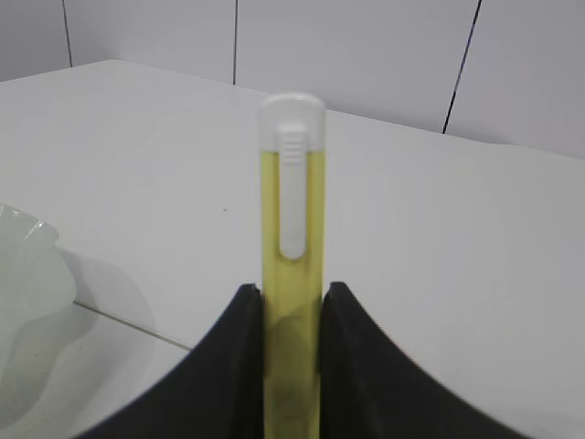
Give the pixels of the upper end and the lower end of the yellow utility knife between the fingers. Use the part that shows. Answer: (294,93) and (290,438)
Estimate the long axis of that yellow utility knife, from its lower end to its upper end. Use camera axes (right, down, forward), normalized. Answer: x=0.01, y=-0.97, z=-0.25
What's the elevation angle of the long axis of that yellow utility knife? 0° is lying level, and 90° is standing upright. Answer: 73 deg
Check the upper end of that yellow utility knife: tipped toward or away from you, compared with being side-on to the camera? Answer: toward me
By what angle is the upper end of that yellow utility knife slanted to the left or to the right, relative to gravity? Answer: to the left by 6 deg
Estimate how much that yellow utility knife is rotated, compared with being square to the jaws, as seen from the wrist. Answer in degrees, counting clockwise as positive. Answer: 1
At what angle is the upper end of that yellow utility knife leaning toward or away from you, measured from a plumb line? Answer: away from me by 16 deg
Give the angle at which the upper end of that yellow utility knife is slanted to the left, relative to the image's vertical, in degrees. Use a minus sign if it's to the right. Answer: -1
